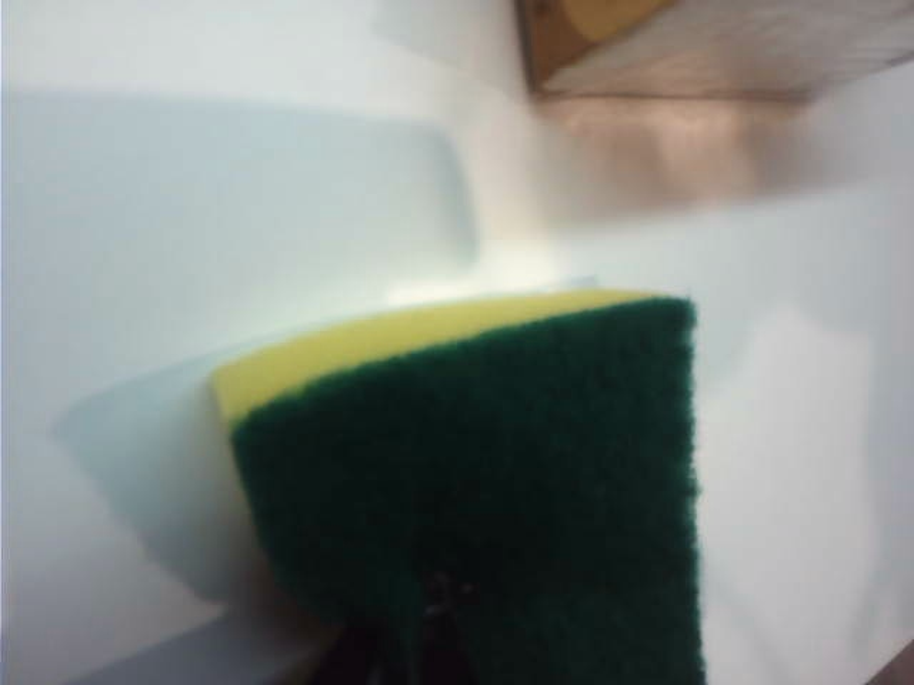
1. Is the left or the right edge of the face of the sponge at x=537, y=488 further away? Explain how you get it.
Normal (right, down, forward): (0.40, 0.07, -0.91)
Result: Right
